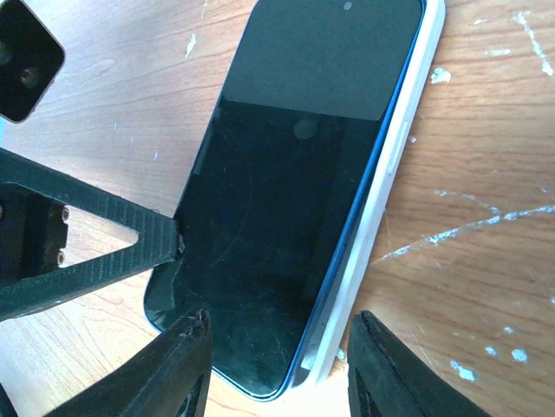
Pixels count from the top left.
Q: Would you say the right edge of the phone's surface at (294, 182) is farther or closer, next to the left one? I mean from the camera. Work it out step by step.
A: Normal (right, down, forward): (-0.55, -0.14, -0.83)
Result: closer
